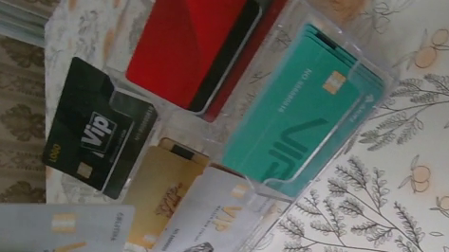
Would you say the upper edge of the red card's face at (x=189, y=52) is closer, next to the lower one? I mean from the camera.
Yes
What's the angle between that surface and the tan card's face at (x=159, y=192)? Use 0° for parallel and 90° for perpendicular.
2 deg
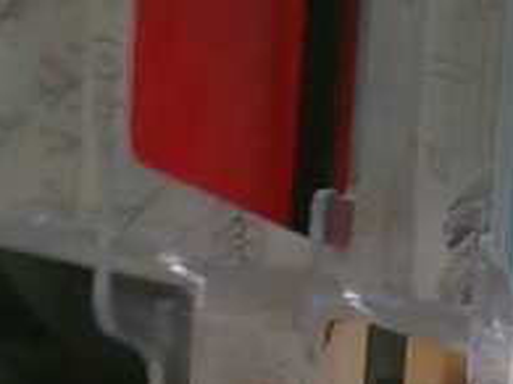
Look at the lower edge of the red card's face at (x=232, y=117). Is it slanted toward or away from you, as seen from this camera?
Toward
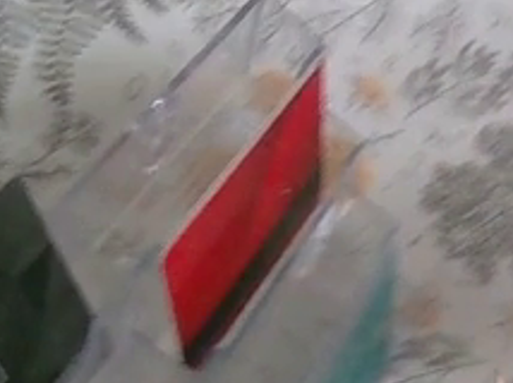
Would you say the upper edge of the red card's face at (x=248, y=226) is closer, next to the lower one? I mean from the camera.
Yes
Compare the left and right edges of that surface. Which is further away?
Right
